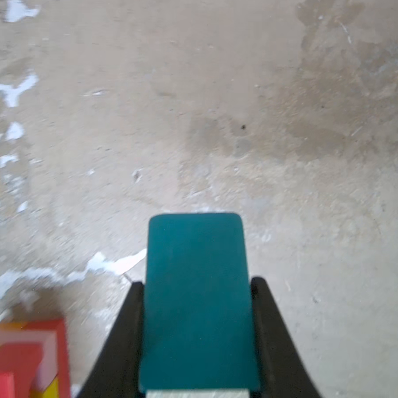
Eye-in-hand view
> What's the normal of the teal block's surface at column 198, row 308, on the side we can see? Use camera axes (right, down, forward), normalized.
[0.05, -0.39, -0.92]
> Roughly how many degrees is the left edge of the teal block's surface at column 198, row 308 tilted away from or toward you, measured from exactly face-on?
3 degrees toward
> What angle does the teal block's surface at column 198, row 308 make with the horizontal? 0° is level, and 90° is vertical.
32 degrees
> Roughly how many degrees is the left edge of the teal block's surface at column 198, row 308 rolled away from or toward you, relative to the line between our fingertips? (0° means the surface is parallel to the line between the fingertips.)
1 degree toward
